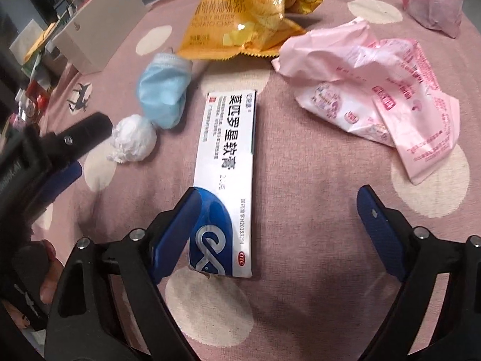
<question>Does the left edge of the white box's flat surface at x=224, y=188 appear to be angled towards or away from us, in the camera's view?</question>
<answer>away</answer>
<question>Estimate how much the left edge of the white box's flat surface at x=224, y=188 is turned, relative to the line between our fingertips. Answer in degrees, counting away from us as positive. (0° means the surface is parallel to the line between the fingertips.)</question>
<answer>5</answer>
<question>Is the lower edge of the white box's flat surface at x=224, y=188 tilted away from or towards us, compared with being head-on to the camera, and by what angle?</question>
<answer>towards by 13°</answer>
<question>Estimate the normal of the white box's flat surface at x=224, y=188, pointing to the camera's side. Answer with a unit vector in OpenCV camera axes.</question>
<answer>(-0.26, -0.24, -0.93)</answer>
